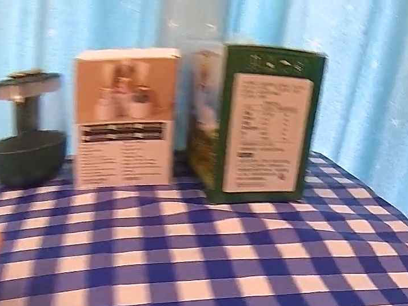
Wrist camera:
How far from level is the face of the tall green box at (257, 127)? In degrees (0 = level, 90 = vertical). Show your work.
Normal (right, down, forward): x=0.22, y=0.28, z=-0.93
Up: x=0.07, y=-0.95, z=-0.30
Result: 88 degrees
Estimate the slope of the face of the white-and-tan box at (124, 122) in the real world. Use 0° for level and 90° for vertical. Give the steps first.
Normal (right, down, forward): x=0.09, y=0.26, z=-0.96
Up: x=0.07, y=-0.95, z=-0.30
Result: 87 degrees
